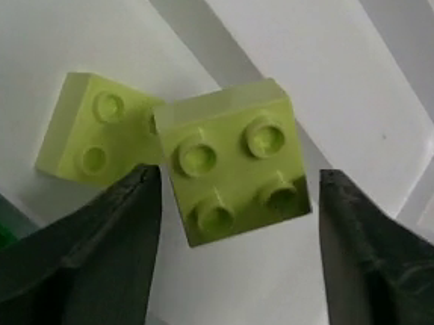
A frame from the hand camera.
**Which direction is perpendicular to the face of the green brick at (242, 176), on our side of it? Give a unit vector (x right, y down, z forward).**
(0.12, 0.23, -0.97)

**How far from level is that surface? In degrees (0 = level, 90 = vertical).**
28°.

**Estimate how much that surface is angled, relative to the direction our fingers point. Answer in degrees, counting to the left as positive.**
-15

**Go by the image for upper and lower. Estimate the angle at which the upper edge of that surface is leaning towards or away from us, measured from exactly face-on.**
15° towards.

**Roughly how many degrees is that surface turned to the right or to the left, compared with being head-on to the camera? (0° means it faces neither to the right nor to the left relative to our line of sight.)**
9° right.

